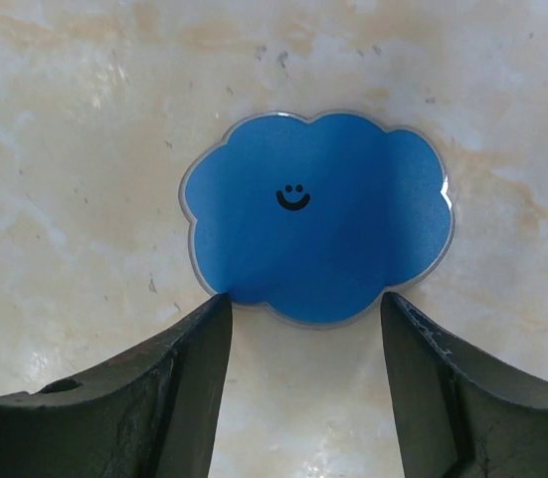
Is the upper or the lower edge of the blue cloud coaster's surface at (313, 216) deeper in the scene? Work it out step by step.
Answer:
Normal (right, down, forward): [-0.13, 0.28, -0.95]
Result: Lower.
